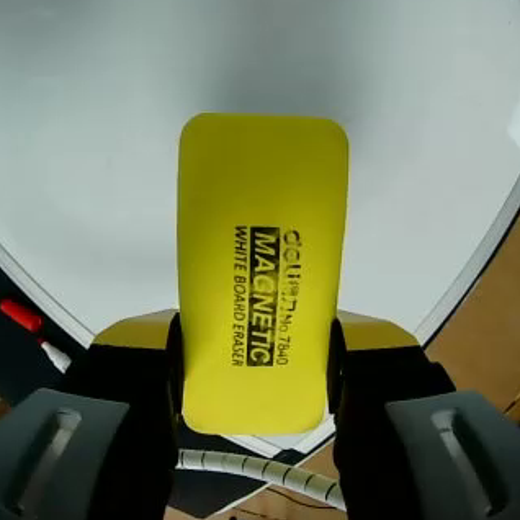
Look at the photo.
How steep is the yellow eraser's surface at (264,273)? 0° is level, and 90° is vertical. 3°
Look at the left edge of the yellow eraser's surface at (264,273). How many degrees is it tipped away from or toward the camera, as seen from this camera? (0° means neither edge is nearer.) 3° toward
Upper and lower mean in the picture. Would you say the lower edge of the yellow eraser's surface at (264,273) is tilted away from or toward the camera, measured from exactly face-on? away
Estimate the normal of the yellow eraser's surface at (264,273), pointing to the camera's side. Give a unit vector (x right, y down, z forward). (0.04, 0.24, -0.97)
